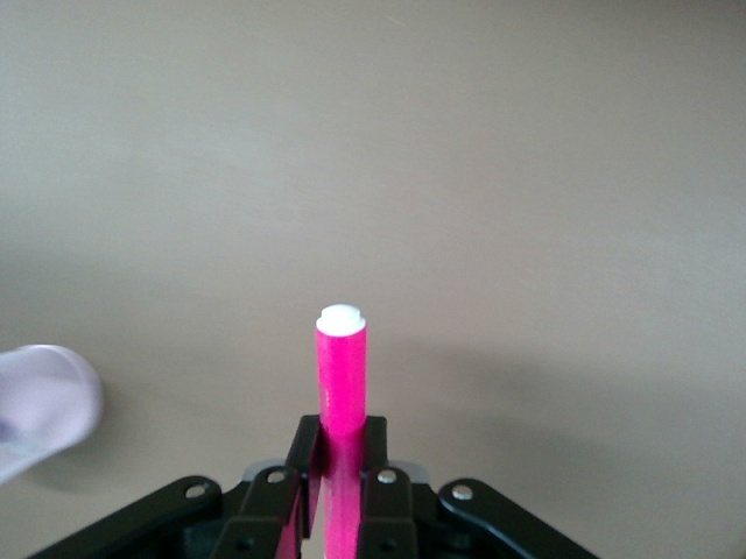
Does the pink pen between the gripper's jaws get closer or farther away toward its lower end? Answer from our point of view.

Farther away

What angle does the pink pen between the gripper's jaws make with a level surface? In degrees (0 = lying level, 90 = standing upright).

15 degrees

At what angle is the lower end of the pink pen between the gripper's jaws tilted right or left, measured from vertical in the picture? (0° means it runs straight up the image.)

0 degrees

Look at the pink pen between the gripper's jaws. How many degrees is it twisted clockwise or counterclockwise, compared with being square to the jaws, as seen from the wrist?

Clockwise by 2 degrees

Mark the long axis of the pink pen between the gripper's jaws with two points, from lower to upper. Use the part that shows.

<342, 558> and <341, 304>

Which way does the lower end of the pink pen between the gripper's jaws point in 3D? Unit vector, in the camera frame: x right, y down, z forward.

x=-0.02, y=0.95, z=0.30

